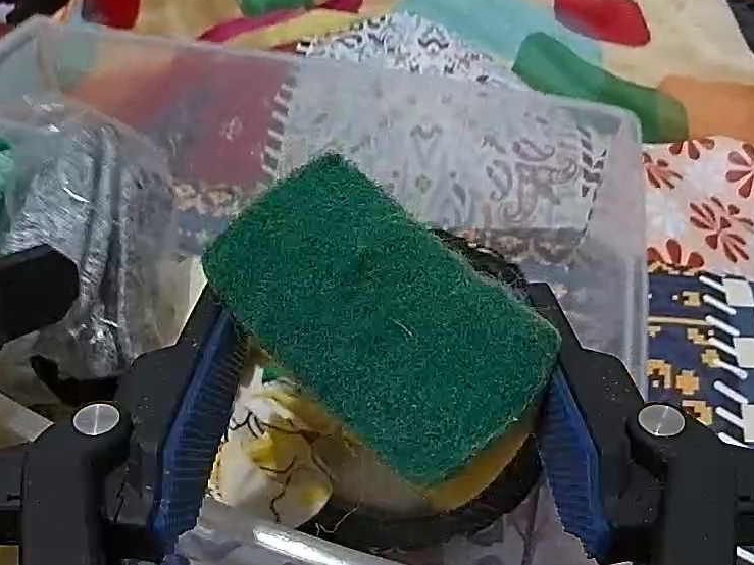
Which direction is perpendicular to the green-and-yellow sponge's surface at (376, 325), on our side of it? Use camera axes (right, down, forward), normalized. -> x=-0.12, y=-0.46, z=-0.88
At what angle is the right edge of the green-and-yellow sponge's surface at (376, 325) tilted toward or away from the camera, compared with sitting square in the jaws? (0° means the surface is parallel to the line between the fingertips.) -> toward the camera by 8°
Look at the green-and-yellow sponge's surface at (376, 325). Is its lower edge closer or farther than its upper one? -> closer
